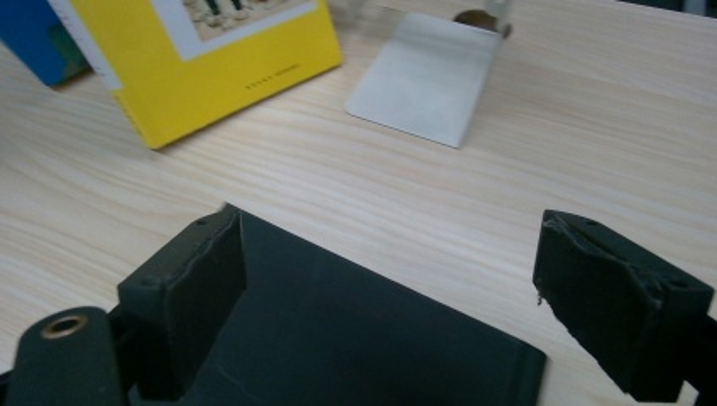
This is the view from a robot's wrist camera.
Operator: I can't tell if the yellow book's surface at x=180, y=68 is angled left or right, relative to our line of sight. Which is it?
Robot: right
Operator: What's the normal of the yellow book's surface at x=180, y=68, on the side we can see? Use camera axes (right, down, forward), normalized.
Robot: (0.59, 0.35, -0.72)
